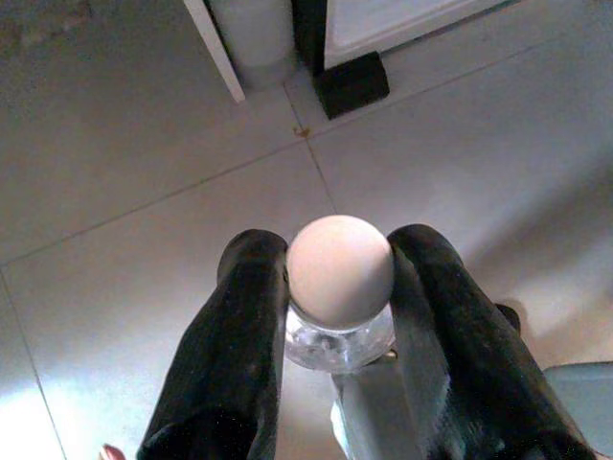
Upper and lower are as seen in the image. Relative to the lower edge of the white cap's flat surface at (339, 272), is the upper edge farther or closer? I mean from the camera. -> farther
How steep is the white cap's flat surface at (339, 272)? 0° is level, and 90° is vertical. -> 14°
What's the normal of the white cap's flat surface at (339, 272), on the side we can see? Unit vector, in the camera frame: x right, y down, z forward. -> [-0.01, -0.31, -0.95]
